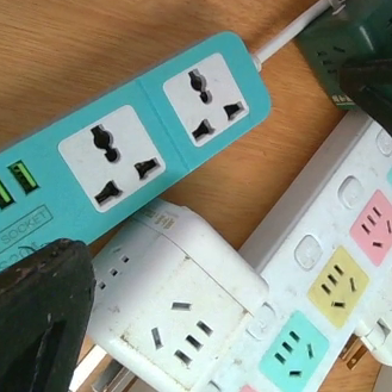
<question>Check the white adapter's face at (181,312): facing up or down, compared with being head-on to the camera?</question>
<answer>down</answer>
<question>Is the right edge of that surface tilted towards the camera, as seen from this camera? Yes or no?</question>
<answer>no</answer>
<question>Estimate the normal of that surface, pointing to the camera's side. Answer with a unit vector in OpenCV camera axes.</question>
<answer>[0.41, 0.12, -0.90]</answer>
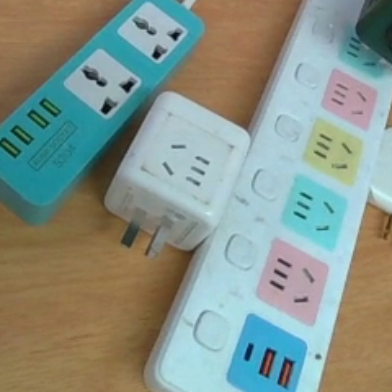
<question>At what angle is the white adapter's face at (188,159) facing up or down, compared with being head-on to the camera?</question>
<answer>23 deg up</answer>
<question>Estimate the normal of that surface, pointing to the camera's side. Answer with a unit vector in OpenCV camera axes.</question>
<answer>[0.27, -0.33, -0.90]</answer>
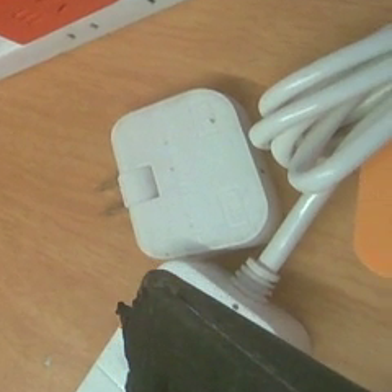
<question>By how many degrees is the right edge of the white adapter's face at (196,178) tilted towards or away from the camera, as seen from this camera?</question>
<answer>24 deg towards</answer>
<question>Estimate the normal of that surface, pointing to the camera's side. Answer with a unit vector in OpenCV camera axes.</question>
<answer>[-0.41, -0.11, -0.91]</answer>
